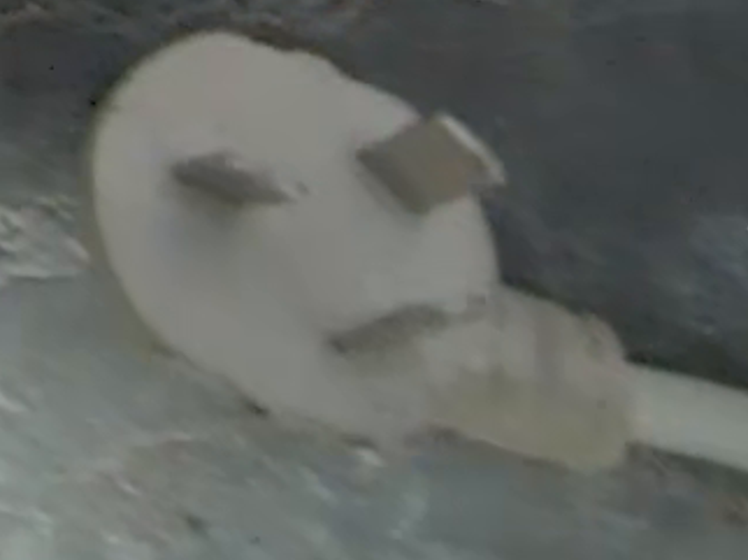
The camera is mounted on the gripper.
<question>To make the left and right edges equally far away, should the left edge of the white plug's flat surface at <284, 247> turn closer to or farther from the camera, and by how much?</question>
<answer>Turn it farther from the camera by 19°.</answer>
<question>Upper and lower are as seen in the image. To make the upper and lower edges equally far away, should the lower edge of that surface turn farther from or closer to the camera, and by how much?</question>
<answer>Turn it farther from the camera by 10°.</answer>
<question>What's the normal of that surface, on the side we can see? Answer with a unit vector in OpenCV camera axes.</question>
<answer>[0.36, -0.15, -0.92]</answer>
